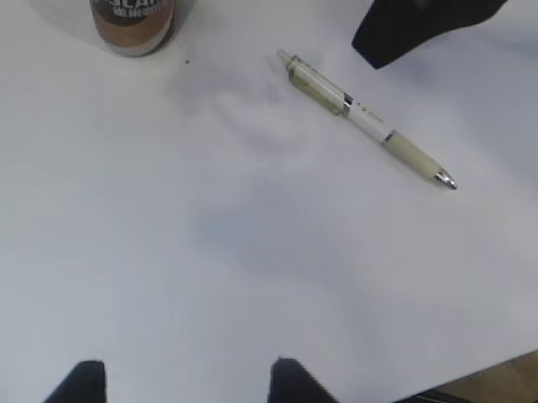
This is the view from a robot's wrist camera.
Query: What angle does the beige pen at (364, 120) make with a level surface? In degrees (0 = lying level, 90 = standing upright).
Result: 1 deg
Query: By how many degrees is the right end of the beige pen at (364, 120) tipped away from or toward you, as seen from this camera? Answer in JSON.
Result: {"direction": "toward", "degrees": 2}
